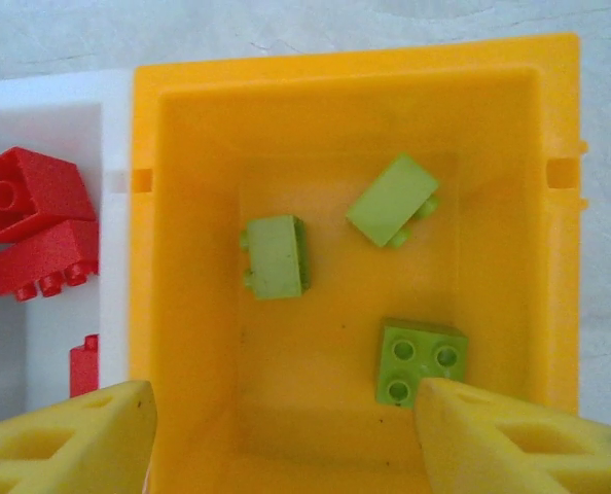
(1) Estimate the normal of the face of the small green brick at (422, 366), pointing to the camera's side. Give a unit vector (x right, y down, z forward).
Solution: (-0.15, -0.02, -0.99)
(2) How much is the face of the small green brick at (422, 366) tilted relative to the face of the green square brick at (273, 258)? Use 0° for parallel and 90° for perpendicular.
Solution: 2°.
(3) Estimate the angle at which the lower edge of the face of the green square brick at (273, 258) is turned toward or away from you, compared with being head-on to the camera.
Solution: 0°.
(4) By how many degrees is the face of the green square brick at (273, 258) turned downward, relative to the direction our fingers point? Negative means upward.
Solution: -28
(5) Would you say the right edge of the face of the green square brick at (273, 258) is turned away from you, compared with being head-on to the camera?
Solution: Nope.
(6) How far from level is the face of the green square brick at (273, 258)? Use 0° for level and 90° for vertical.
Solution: 1°.
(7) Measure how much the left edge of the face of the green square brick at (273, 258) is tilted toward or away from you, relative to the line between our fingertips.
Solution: Away by 10°.
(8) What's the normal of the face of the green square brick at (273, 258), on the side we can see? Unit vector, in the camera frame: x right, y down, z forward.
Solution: (-0.12, -0.03, -0.99)
